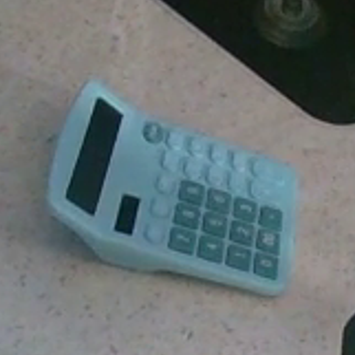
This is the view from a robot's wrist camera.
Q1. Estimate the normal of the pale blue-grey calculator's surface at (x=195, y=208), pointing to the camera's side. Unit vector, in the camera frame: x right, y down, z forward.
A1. x=0.24, y=-0.71, z=-0.66

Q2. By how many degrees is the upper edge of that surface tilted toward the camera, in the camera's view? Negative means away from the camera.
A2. -45

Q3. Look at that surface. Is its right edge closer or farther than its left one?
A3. Farther.

